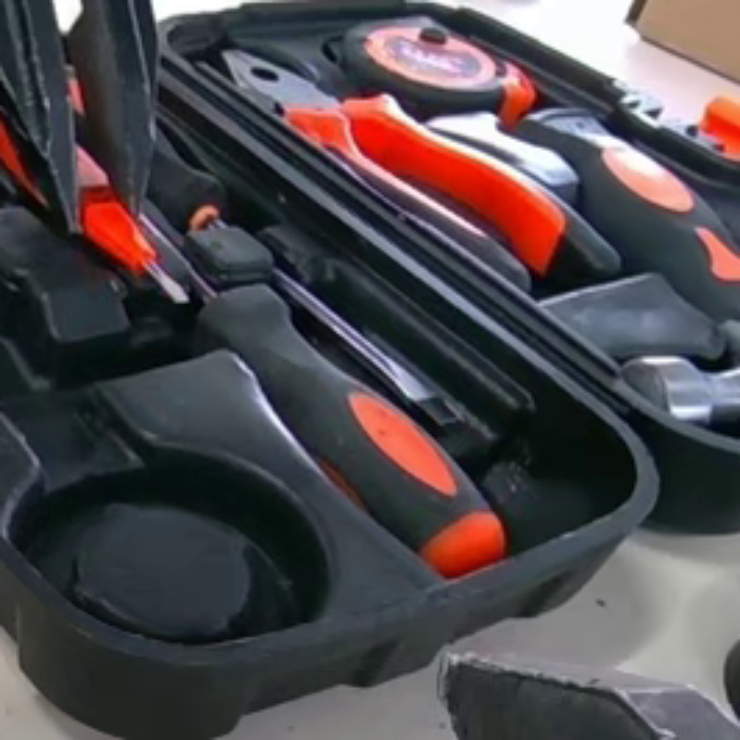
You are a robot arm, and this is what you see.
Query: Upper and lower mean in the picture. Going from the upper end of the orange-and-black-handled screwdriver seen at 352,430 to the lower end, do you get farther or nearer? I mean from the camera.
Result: Nearer
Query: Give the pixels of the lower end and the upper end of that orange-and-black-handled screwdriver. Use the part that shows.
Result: 487,569 and 218,293
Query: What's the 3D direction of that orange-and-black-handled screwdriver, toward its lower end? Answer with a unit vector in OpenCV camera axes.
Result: (0.58, 0.56, -0.58)
